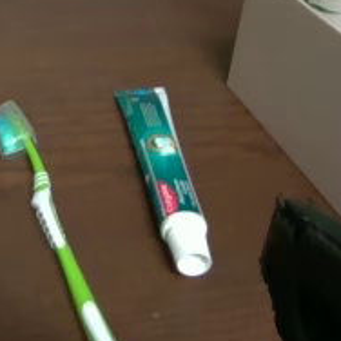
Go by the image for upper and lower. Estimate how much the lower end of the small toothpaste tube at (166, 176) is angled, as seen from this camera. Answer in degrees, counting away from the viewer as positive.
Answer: -44
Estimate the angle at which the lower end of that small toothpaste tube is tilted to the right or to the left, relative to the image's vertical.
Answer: Right by 17 deg
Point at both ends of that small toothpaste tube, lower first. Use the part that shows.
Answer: (197, 275) and (138, 85)
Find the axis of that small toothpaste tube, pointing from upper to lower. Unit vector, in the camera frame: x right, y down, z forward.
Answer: [0.20, 0.70, -0.68]
